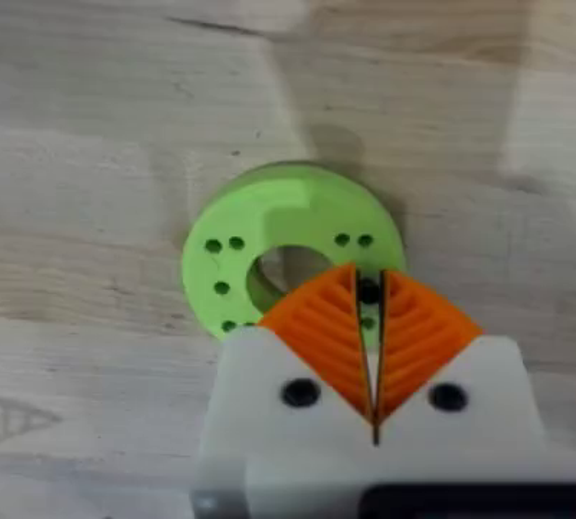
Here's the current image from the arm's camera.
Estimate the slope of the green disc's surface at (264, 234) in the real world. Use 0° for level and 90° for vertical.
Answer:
1°
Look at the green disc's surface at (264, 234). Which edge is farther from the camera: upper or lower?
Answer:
lower
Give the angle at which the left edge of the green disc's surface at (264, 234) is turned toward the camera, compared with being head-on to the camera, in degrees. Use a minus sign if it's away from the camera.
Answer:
-11
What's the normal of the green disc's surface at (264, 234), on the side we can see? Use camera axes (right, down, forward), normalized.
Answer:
(-0.13, 0.50, -0.85)
